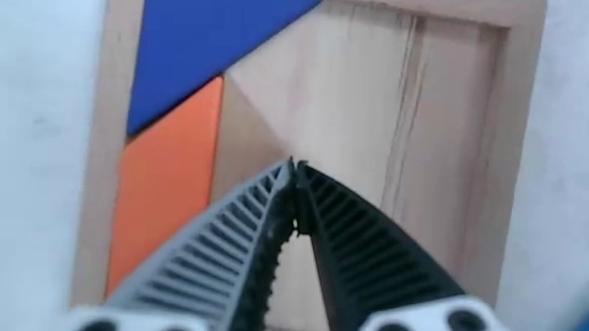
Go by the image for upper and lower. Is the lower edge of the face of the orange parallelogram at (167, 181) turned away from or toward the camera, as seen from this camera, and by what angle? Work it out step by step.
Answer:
Normal (right, down, forward): (-0.07, 0.14, -0.99)
Result: 10 degrees away
